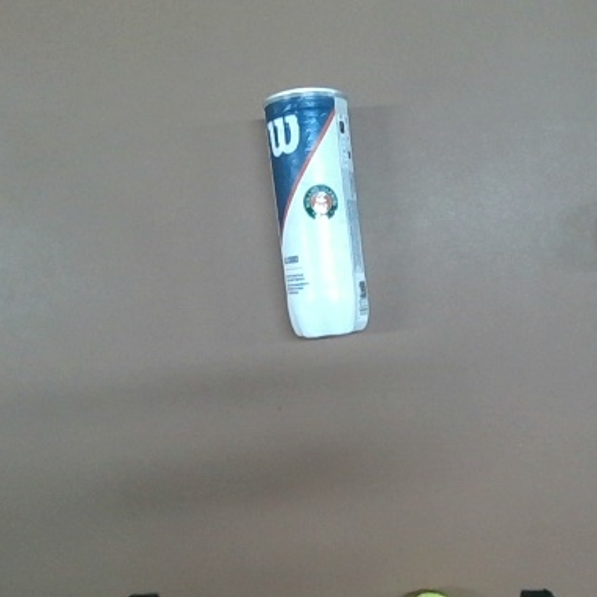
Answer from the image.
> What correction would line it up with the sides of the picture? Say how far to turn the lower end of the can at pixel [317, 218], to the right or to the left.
Turn it 5 degrees left
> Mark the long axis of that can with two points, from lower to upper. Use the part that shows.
[328, 336] and [305, 88]
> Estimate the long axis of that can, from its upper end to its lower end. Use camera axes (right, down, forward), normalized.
(0.09, 1.00, 0.03)
